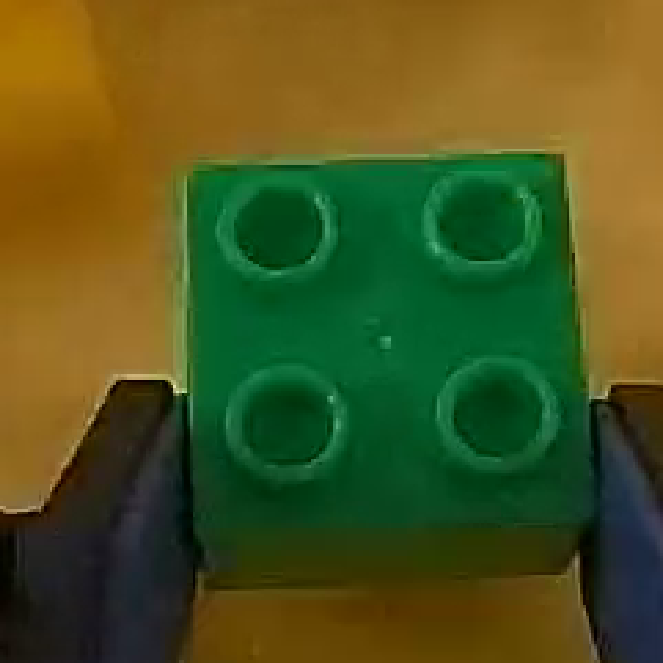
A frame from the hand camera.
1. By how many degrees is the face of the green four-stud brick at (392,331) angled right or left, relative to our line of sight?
left by 3°
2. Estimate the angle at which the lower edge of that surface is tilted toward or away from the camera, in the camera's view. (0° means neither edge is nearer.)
toward by 18°
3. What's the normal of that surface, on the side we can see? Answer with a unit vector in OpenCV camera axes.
x=-0.08, y=-0.30, z=-0.95
